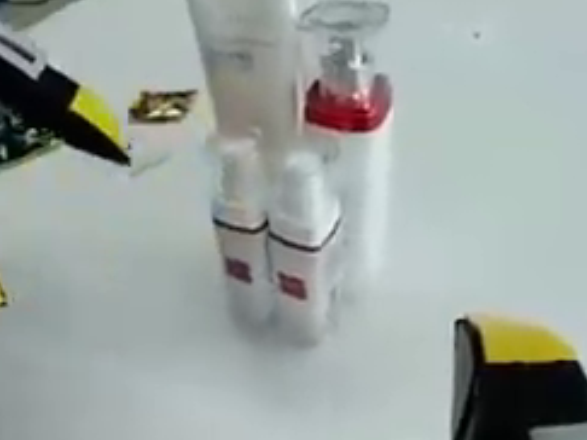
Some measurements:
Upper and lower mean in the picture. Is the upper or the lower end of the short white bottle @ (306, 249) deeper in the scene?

the lower end

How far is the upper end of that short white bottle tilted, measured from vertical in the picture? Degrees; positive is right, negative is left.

0

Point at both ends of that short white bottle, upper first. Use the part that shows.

(305, 153) and (304, 344)

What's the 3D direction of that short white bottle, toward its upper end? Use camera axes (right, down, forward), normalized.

[-0.03, -0.80, -0.59]

